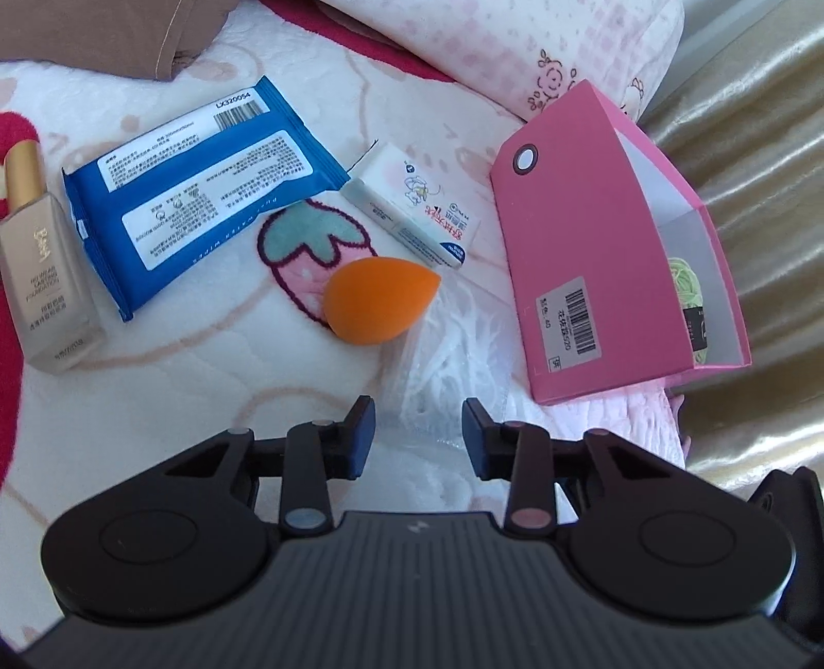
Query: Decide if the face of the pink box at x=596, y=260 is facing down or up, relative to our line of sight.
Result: up
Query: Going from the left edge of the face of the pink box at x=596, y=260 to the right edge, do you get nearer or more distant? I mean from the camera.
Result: nearer
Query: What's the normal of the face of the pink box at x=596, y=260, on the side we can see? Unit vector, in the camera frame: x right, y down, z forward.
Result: (-0.85, -0.08, -0.52)
